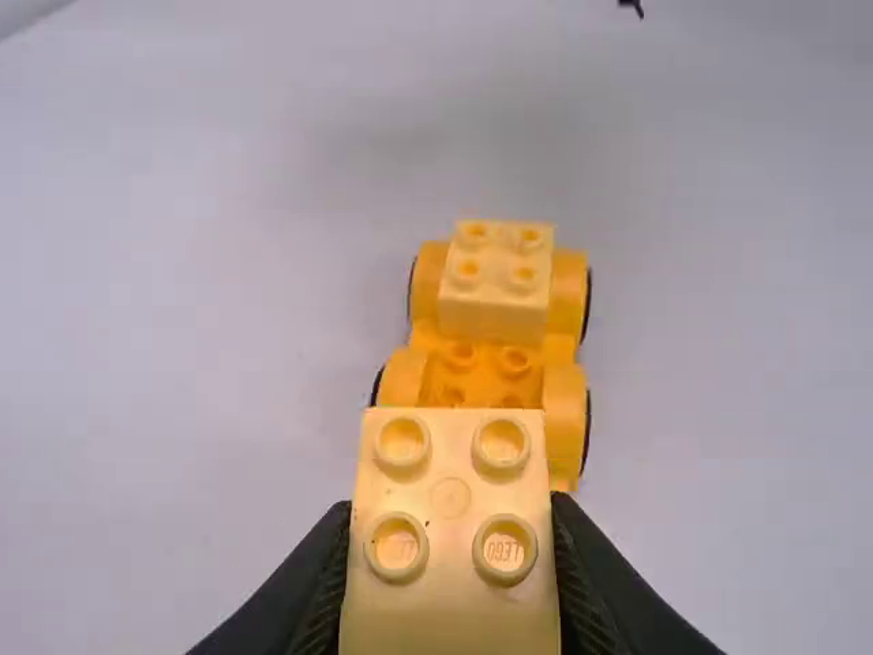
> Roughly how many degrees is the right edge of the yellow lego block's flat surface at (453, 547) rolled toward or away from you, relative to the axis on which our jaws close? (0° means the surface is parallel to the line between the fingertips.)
1° toward.
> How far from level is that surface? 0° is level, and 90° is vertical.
9°.
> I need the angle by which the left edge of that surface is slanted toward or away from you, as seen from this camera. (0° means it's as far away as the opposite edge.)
1° away.
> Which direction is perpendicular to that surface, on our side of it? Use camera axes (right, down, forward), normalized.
[-0.04, -0.50, -0.87]
